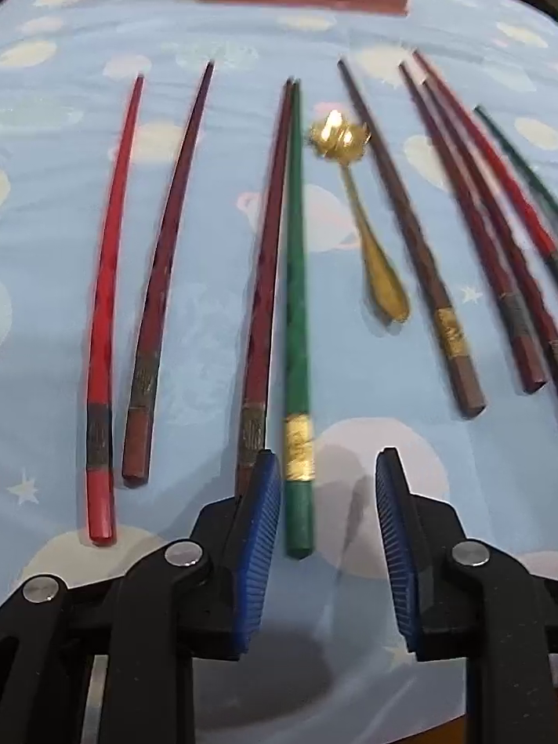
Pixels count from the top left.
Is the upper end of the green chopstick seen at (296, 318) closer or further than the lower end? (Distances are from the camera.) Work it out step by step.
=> Ends: upper (295, 79); lower (301, 557)
Axis, lower to upper (right, down, forward): [0.00, -0.88, 0.47]
Result: further
